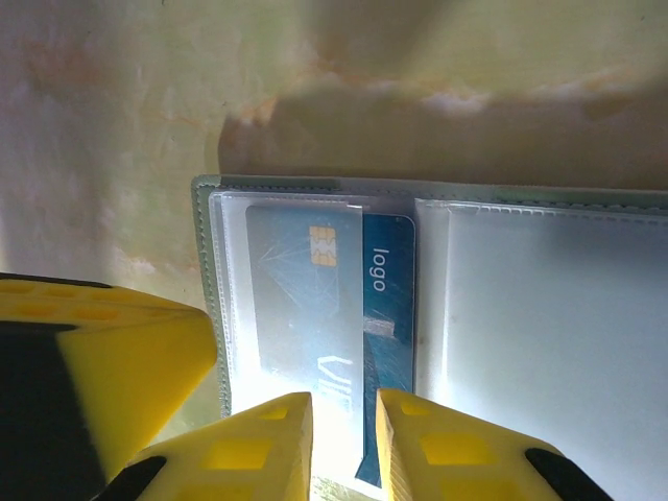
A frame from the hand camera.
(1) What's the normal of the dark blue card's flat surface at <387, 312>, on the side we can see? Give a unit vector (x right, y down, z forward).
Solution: (-0.52, 0.22, -0.82)
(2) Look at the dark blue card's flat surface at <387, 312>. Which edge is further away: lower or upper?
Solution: Lower
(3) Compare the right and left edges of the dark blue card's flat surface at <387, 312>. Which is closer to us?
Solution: Right
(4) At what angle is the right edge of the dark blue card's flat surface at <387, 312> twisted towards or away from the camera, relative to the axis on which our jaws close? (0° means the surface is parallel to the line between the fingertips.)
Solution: 31° towards
